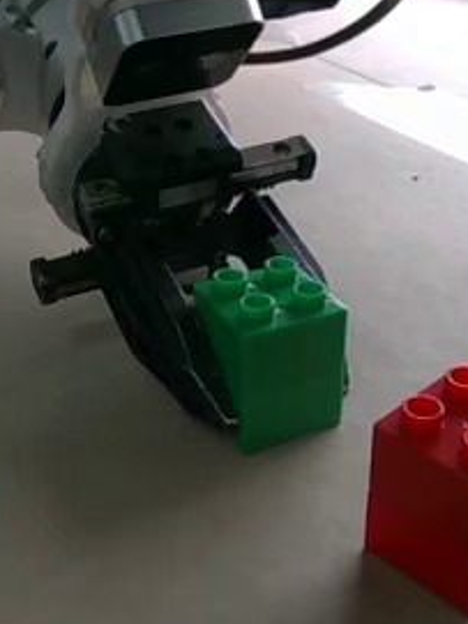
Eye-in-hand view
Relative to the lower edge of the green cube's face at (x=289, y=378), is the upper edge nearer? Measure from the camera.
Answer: Yes
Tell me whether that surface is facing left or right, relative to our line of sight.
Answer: Right
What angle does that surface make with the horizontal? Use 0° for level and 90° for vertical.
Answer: 90 deg
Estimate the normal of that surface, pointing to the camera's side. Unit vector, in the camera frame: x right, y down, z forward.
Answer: (0.29, 0.50, -0.82)
